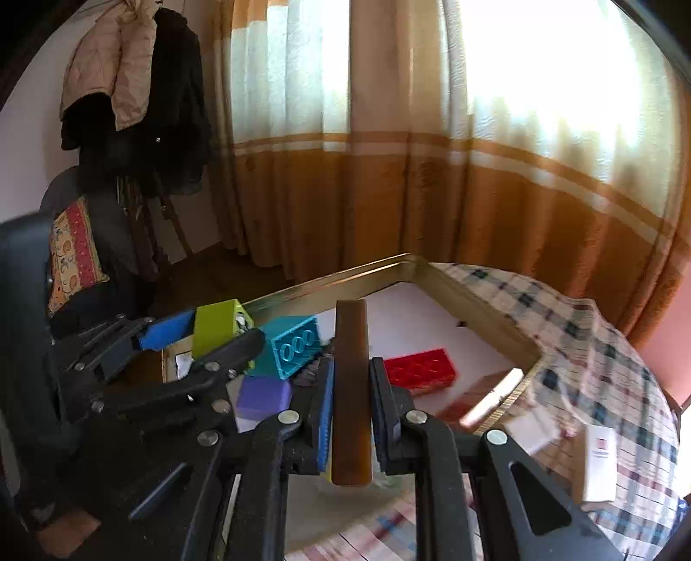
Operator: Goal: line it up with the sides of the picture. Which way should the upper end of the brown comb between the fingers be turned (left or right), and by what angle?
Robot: 0 deg
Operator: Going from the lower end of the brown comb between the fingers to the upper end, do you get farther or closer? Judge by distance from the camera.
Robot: farther
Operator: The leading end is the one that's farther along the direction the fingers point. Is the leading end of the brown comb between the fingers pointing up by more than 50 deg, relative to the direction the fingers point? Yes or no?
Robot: no
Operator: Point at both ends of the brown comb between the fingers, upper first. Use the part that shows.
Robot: (352,299) and (351,485)
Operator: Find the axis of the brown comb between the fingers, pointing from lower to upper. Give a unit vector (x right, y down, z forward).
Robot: x=0.02, y=-0.76, z=0.65
